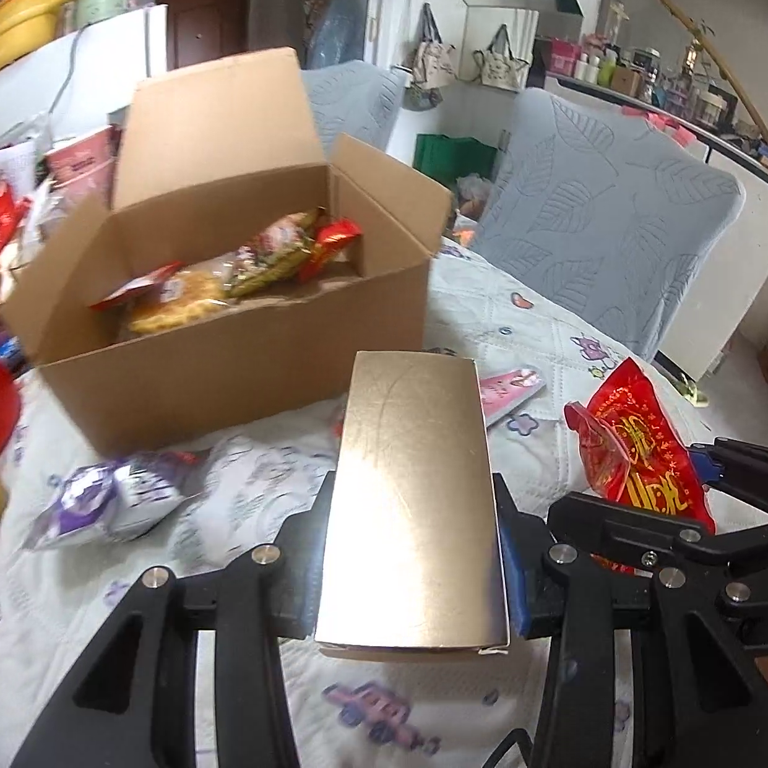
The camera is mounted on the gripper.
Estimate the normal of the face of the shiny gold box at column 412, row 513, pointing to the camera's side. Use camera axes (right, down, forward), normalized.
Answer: (0.01, -0.70, -0.71)
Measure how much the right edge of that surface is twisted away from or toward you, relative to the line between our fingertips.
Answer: Away by 3°
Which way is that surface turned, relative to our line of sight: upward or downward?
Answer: Up
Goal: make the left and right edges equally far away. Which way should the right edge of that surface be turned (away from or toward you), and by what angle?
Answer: Turn it toward me by 4°
